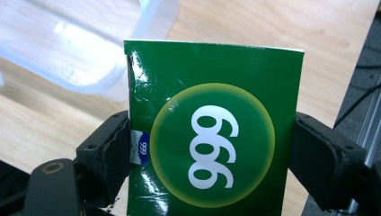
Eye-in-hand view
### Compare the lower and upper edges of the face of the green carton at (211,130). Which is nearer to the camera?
upper

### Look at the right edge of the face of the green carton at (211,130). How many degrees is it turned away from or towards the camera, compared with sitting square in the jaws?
0 deg

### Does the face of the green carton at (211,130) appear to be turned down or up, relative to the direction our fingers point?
up

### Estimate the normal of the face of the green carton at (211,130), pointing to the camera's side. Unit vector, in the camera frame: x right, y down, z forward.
[0.00, 0.13, -0.99]

